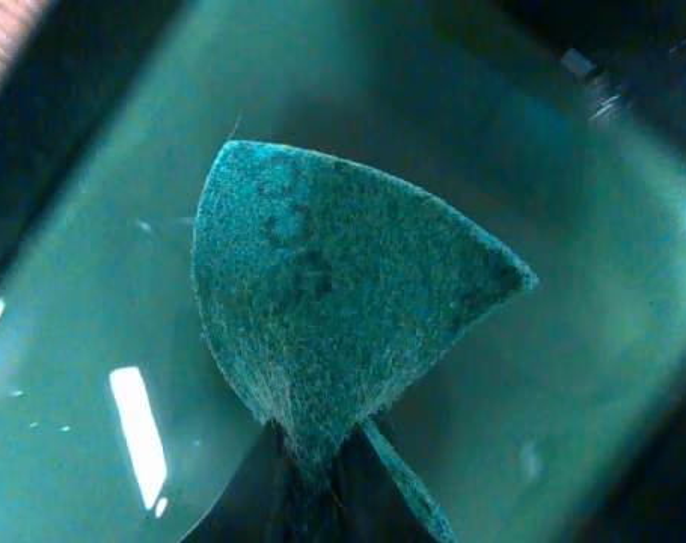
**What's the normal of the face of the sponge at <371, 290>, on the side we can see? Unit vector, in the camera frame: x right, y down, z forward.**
(0.15, -0.12, -0.98)

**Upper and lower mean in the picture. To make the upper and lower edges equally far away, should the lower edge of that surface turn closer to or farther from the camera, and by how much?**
turn it farther from the camera by 5 deg

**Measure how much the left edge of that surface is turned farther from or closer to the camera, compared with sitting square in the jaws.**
closer by 5 deg

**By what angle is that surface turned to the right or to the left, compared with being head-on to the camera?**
right by 12 deg

